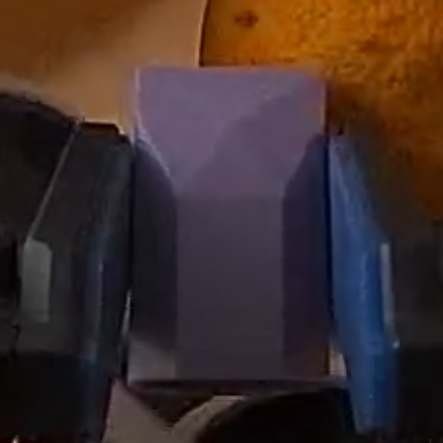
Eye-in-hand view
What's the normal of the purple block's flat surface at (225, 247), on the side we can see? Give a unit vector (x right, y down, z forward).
x=-0.12, y=-0.47, z=-0.87
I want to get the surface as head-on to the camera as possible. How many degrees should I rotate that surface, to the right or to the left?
Turn it to the right by 8 deg.
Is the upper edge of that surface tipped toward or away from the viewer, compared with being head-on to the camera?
Away from the viewer.
